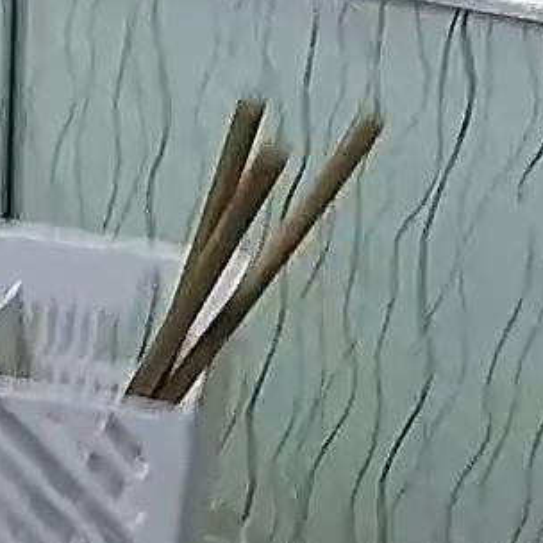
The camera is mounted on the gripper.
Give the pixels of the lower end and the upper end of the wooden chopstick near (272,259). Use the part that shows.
(167,403) and (376,116)
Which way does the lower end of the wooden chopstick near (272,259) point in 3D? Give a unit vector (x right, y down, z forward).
x=-0.56, y=0.76, z=0.32
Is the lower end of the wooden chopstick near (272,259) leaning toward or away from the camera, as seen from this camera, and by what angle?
Away by 19°
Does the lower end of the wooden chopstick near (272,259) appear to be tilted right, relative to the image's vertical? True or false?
False
